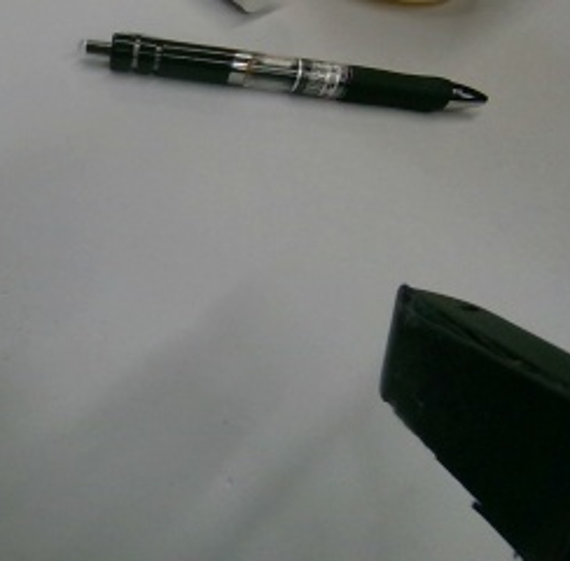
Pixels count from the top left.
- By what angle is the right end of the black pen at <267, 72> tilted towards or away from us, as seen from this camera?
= Away from us by 18°.
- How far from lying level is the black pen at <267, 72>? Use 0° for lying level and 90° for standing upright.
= 0°.
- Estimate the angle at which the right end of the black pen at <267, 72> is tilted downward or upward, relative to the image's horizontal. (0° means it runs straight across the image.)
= Downward by 8°.
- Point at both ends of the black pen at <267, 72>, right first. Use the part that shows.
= <485, 103> and <82, 47>
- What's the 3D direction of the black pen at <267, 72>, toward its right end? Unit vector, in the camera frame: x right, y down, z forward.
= (0.92, 0.12, 0.37)
